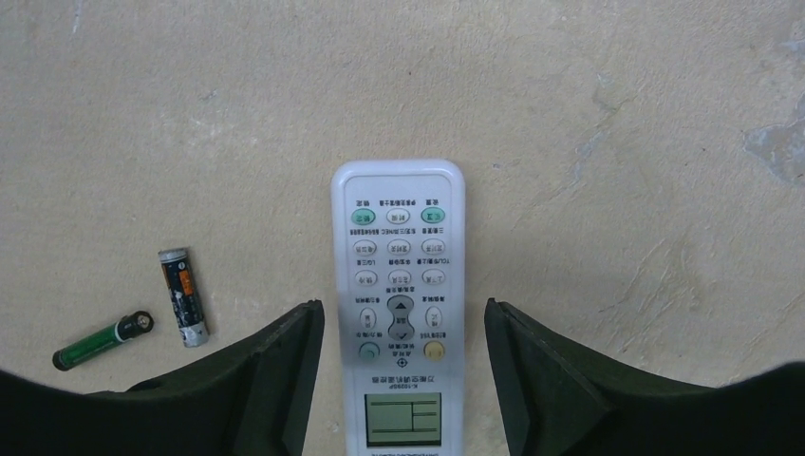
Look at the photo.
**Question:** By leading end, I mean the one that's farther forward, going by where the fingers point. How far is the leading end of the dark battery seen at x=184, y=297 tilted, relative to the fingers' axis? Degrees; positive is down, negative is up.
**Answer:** -53

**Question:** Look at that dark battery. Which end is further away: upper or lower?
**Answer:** Lower.

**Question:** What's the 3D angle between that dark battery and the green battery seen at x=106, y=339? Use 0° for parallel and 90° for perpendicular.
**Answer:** 73°.

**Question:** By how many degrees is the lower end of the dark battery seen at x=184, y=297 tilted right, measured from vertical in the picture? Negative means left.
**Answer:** 14

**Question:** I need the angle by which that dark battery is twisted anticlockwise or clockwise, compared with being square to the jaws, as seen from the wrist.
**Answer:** 11° anticlockwise.

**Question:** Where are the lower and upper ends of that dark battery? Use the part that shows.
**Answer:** x=197, y=346 and x=172, y=248

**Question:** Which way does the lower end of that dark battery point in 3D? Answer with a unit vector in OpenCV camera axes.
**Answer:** [0.15, 0.98, 0.15]

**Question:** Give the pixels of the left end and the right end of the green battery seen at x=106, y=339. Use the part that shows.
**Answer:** x=53, y=364 and x=151, y=316

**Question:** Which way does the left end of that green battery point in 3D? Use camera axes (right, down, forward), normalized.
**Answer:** [-0.90, 0.44, 0.07]

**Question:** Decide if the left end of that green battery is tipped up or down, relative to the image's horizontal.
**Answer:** Down.

